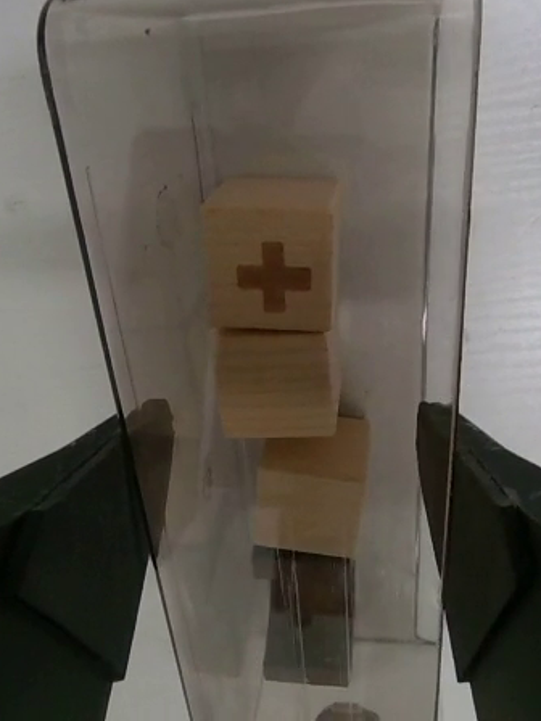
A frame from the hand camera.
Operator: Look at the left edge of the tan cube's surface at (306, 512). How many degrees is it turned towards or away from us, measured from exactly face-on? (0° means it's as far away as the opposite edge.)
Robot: 3° away from us
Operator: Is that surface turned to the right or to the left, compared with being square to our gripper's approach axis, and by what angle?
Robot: 2° to the left
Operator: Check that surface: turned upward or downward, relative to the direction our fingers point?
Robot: upward
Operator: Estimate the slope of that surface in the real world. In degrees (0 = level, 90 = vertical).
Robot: 8°
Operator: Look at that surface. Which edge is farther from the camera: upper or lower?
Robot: the lower edge
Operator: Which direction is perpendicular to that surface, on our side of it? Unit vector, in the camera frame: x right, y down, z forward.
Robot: [-0.09, 0.41, -0.91]
